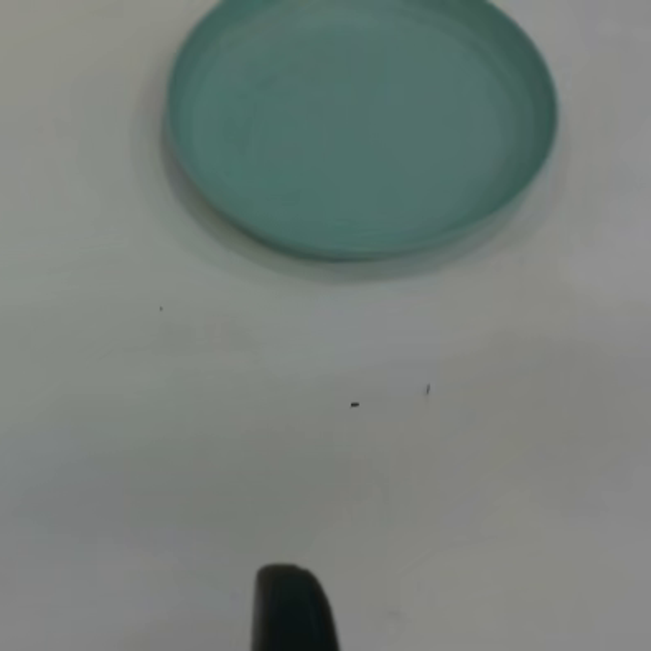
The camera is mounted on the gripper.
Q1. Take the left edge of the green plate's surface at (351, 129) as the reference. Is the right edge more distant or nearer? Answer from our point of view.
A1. more distant

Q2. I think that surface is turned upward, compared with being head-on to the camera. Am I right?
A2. yes

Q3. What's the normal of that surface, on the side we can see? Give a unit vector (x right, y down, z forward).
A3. [0.13, -0.51, -0.85]

